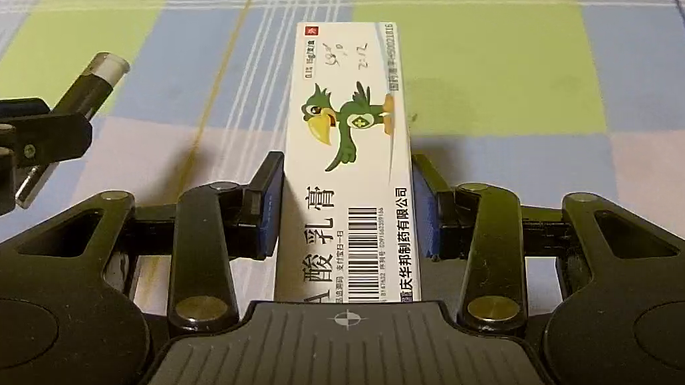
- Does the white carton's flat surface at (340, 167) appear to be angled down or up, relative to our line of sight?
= up
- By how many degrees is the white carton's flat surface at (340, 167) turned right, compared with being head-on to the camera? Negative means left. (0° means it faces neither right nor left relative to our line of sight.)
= -1
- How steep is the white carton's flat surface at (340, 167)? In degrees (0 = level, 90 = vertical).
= 8°
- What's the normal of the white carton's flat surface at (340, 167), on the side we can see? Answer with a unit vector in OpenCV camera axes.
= [-0.02, -0.42, -0.91]
